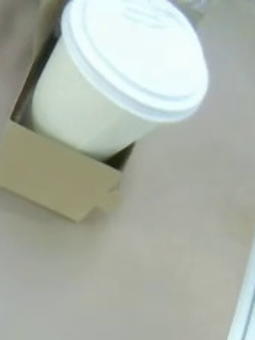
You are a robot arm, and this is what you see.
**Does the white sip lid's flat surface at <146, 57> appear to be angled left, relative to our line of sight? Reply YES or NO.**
NO

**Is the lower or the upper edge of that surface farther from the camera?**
Upper.

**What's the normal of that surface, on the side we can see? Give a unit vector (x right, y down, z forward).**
[0.46, -0.27, -0.85]

